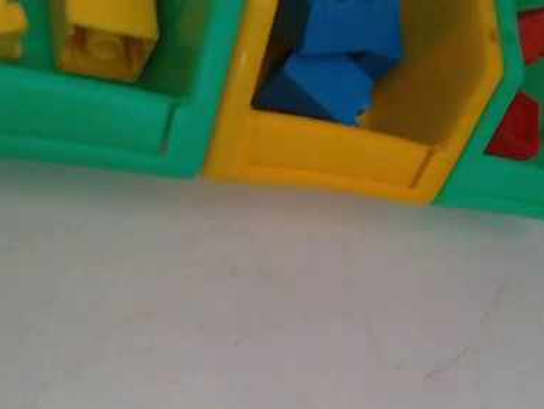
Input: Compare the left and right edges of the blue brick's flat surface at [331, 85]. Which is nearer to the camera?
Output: Left.
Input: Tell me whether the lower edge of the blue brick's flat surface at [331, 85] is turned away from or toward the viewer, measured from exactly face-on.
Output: Toward.
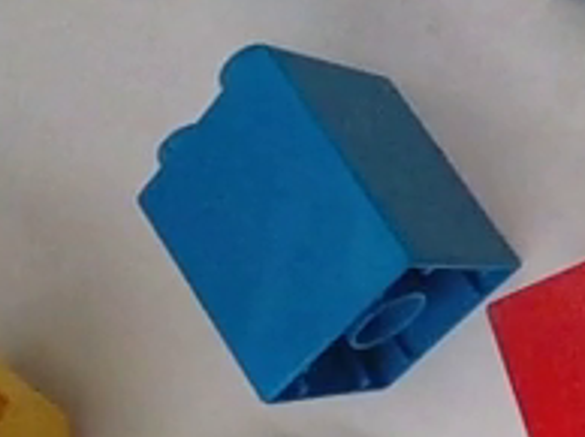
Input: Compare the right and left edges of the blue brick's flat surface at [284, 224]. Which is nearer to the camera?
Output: Right.
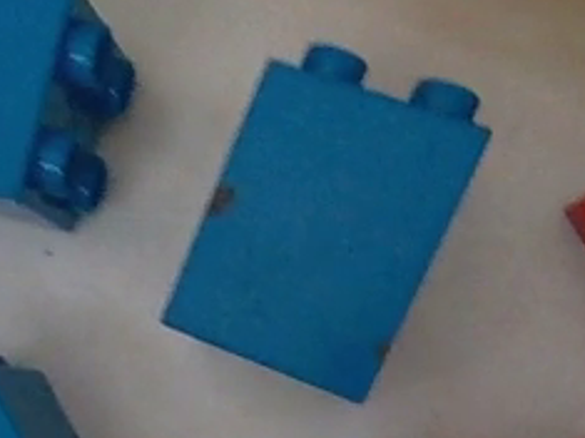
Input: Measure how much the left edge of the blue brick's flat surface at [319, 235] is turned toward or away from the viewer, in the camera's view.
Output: 2 degrees away.
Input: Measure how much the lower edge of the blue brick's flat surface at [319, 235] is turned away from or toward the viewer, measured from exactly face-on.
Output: 9 degrees toward.
